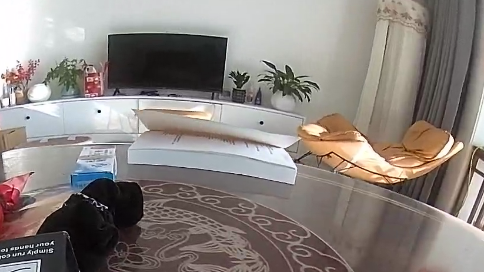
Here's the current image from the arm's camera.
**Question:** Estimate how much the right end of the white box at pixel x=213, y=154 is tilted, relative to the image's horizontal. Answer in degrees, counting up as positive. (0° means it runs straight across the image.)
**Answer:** -8

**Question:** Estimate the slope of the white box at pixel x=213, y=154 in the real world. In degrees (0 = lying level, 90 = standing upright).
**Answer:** 0°.

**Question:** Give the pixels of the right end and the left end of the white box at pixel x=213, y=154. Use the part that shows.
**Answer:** x=297, y=170 and x=127, y=146

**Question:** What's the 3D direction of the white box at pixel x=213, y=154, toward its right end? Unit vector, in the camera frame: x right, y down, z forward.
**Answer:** [0.99, 0.15, 0.03]

